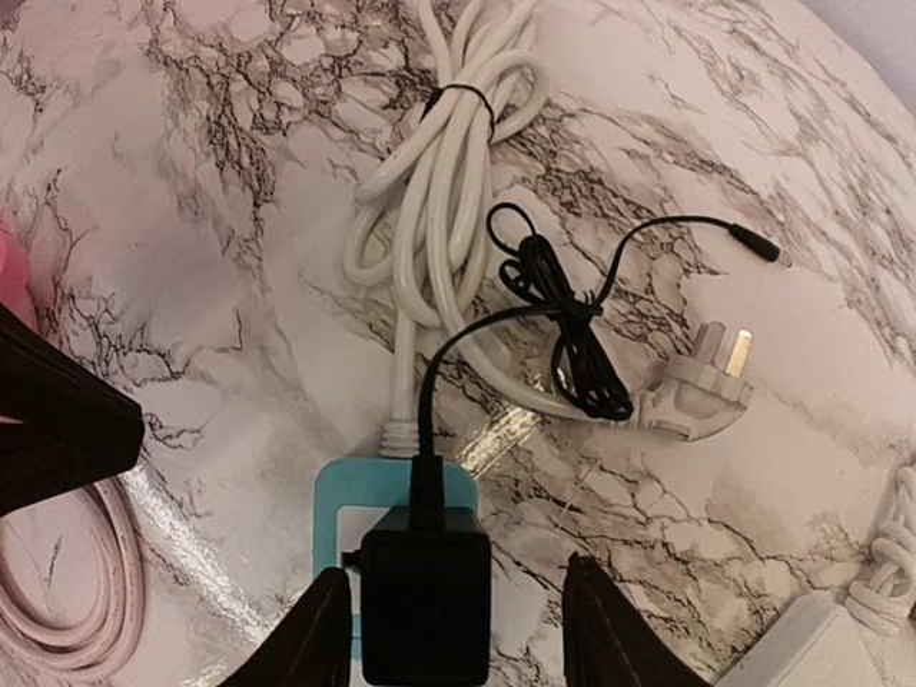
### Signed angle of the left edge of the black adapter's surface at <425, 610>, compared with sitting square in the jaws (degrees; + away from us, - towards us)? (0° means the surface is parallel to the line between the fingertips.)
-1

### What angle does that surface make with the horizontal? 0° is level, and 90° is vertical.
1 deg

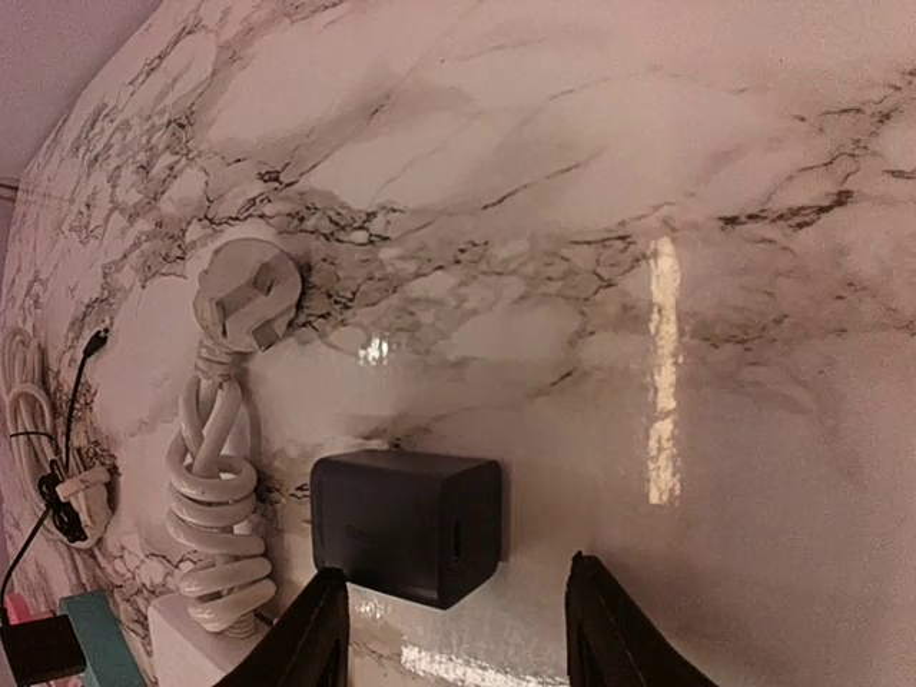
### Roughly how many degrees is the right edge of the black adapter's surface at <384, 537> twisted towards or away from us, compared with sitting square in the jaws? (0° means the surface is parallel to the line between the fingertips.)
towards by 28 deg

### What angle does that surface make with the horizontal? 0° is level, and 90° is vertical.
3 deg

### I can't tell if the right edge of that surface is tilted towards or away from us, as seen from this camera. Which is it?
towards

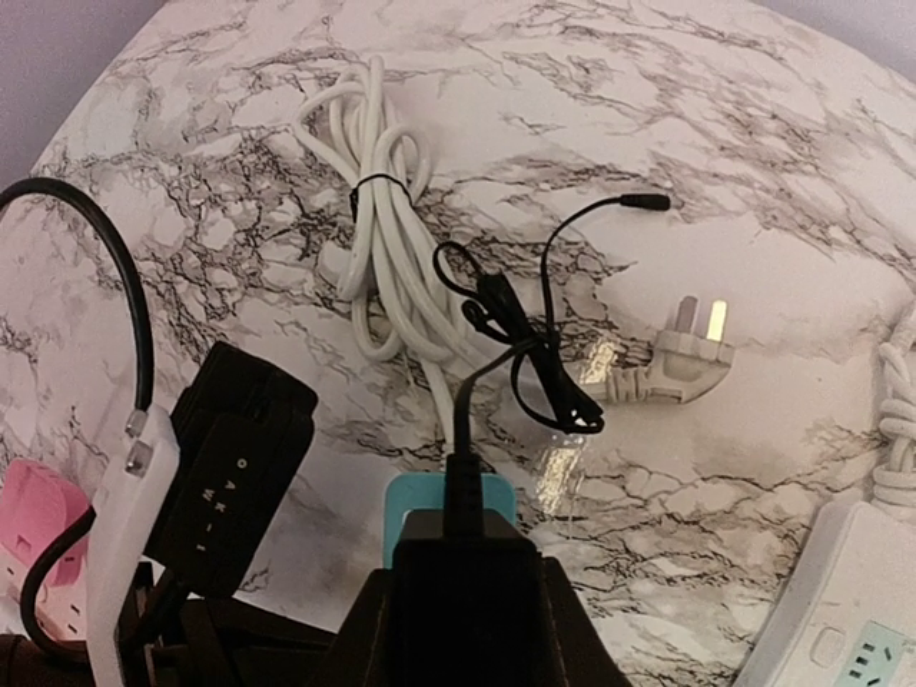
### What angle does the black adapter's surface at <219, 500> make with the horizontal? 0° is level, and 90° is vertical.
46 deg

